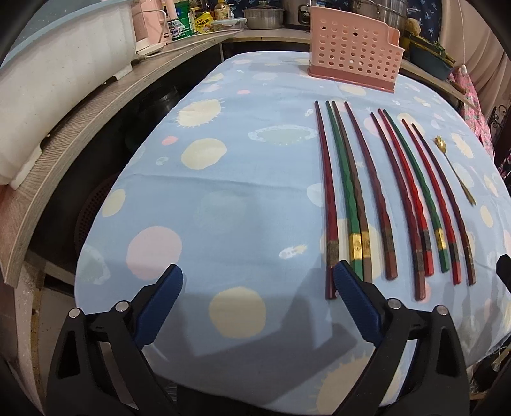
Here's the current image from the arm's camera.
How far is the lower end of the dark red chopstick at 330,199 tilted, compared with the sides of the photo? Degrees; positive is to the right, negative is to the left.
4

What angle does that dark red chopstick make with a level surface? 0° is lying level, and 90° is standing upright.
0 degrees.

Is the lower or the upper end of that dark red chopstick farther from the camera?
Upper.

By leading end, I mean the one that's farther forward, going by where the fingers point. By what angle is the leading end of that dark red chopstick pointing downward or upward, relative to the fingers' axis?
Up by 43 degrees.

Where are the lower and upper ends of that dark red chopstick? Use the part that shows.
330,299 and 316,101

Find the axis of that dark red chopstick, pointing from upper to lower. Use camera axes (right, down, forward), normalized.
[-0.15, 0.84, -0.52]

